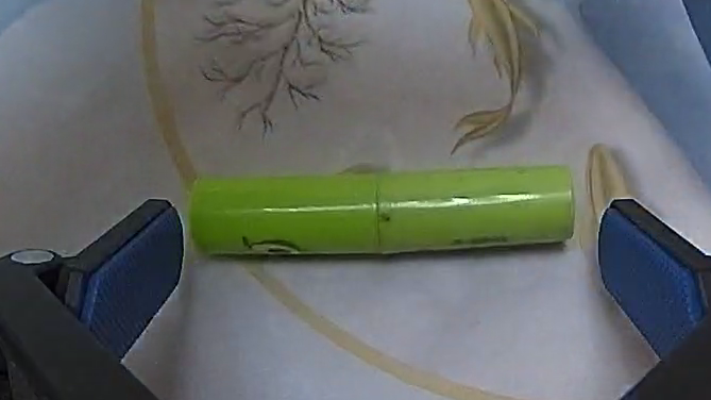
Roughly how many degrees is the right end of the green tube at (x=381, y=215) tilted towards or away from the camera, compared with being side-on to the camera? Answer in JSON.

{"direction": "towards", "degrees": 5}

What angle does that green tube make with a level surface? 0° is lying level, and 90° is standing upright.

1°

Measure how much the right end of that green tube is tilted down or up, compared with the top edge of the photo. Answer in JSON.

{"direction": "up", "degrees": 2}

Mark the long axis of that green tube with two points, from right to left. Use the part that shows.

(x=575, y=205) and (x=186, y=218)

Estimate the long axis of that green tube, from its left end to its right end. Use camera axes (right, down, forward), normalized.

[0.99, -0.03, -0.11]

